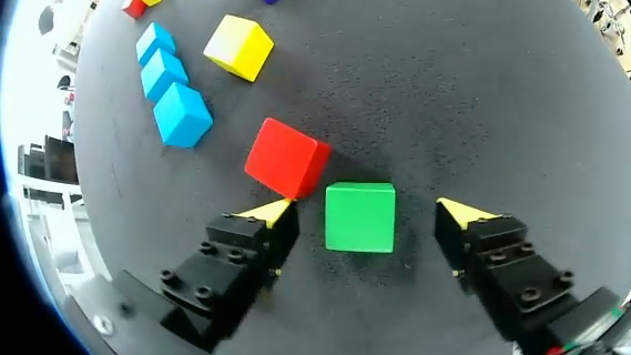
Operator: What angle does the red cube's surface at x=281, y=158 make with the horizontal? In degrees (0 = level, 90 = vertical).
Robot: 0 deg
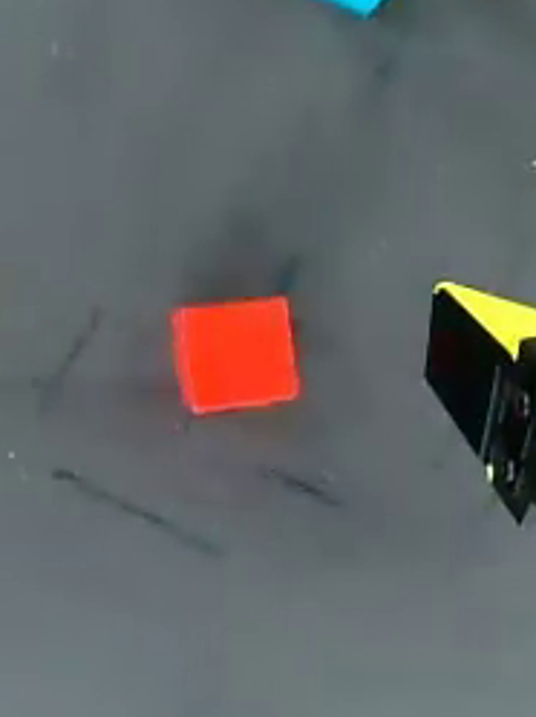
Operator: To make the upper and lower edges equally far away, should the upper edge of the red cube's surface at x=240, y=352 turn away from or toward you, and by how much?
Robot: turn it 3 deg away from me
